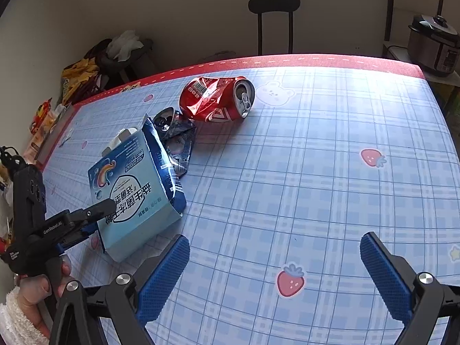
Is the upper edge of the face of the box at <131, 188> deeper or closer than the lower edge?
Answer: deeper
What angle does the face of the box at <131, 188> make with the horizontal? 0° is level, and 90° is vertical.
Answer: 9°
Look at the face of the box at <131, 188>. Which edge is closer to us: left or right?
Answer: the right edge
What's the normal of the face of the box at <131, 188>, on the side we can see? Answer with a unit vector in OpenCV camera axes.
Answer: x=-0.26, y=-0.41, z=-0.88
